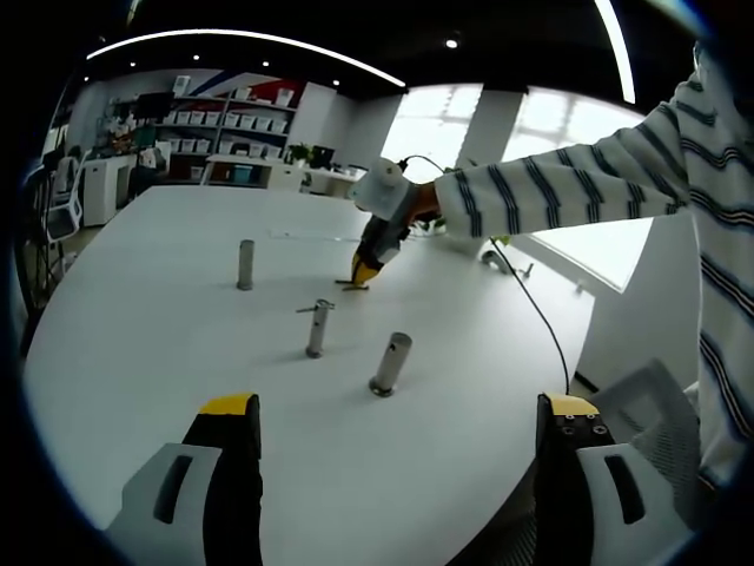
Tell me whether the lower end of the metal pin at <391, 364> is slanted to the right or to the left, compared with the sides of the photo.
left

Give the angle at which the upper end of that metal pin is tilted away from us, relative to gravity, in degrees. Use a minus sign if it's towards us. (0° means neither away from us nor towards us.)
0

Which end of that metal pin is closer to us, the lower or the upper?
upper

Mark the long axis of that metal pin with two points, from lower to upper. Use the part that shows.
<377, 395> and <404, 333>

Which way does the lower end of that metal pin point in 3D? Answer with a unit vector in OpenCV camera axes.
[-0.28, 0.87, 0.41]

